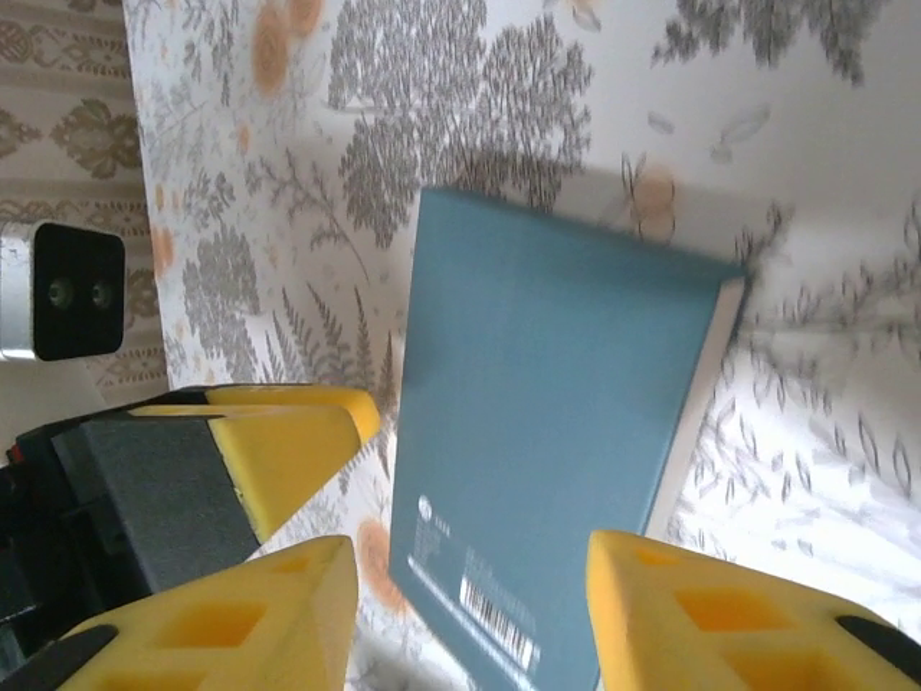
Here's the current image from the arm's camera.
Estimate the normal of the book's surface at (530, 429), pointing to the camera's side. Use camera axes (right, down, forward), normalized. x=-0.75, y=0.16, z=-0.64
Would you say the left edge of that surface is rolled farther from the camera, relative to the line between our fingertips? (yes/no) yes
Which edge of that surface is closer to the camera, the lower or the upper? the upper edge
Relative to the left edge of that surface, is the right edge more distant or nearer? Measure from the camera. nearer
